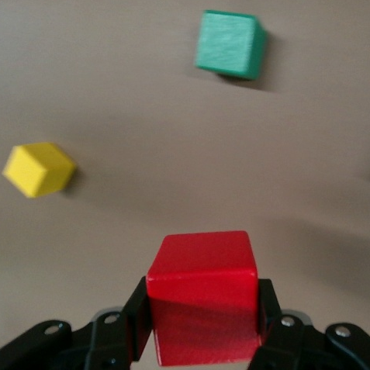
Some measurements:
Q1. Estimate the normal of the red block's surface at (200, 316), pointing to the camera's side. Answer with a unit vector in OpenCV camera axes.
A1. x=-0.12, y=0.17, z=-0.98

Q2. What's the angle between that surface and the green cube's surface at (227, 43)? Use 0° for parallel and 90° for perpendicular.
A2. 18°.

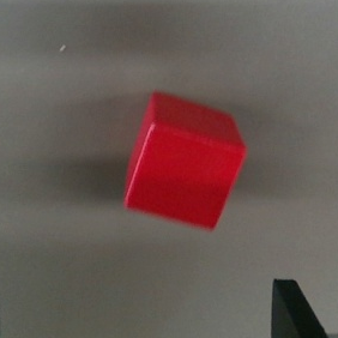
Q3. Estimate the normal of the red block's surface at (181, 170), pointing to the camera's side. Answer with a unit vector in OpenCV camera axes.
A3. x=0.05, y=0.46, z=-0.89

